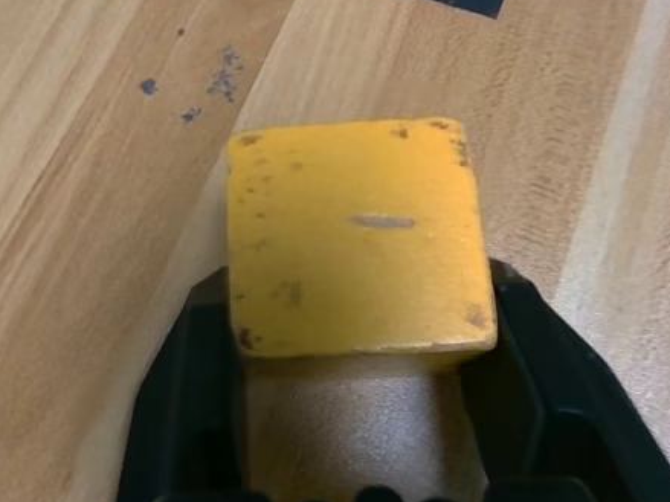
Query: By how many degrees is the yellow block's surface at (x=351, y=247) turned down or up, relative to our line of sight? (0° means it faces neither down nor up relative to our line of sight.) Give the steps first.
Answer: Normal (right, down, forward): [0.01, -0.32, -0.95]
Result: up by 19°
